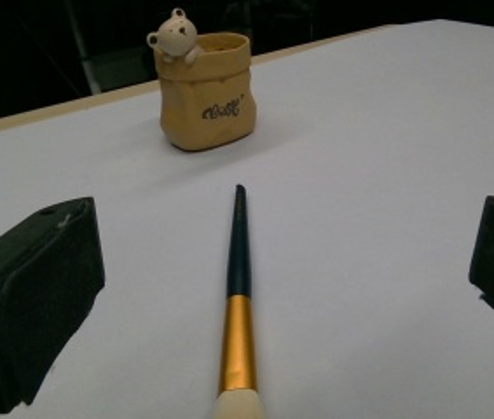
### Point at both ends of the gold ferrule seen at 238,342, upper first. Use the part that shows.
238,295 and 238,391

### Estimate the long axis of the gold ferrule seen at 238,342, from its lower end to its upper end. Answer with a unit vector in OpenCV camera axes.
x=-0.02, y=-0.64, z=0.77

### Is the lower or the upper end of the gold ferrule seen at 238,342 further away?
the upper end

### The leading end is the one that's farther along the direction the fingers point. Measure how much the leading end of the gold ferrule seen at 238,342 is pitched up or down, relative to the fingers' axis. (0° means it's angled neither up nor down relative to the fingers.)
22° up

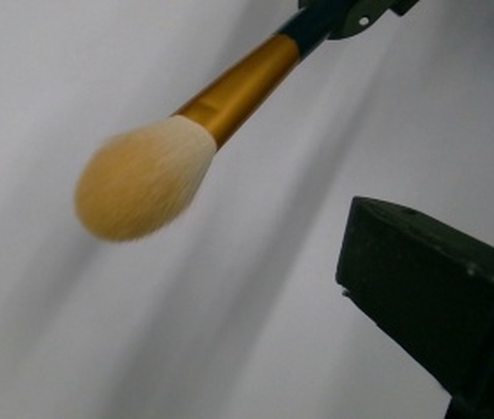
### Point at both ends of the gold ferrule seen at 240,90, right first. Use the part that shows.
292,41 and 193,134

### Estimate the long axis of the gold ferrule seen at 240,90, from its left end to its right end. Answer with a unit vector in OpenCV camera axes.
x=0.60, y=-0.67, z=0.44

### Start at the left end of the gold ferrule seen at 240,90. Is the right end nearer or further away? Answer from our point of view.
further away

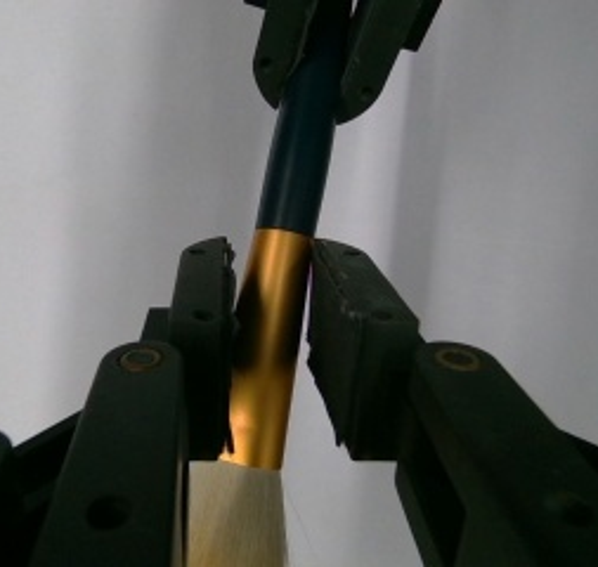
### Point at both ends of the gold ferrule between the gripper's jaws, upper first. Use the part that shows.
281,230 and 253,466

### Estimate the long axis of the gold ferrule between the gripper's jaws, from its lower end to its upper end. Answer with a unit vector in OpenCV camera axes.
x=0.12, y=-0.99, z=0.05

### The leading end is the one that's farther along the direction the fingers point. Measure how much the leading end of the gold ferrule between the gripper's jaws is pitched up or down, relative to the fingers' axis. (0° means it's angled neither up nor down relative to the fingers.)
70° up

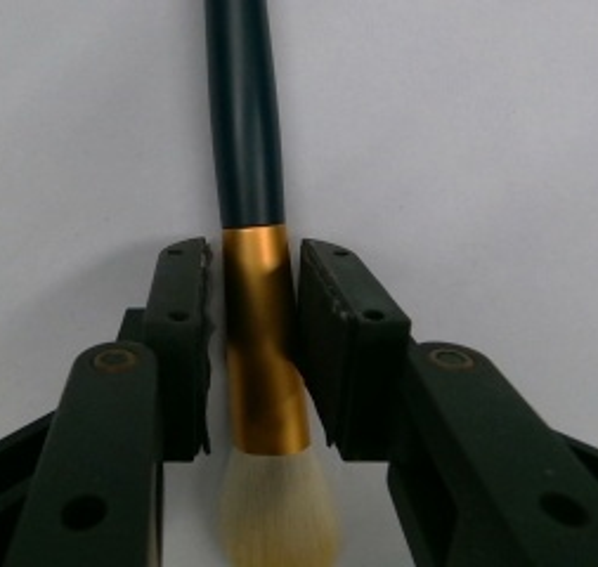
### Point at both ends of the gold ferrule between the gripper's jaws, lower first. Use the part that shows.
273,454 and 250,227

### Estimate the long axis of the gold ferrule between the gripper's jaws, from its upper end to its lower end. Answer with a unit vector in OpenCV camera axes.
x=0.09, y=0.99, z=0.13

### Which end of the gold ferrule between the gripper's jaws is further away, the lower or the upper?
the lower end

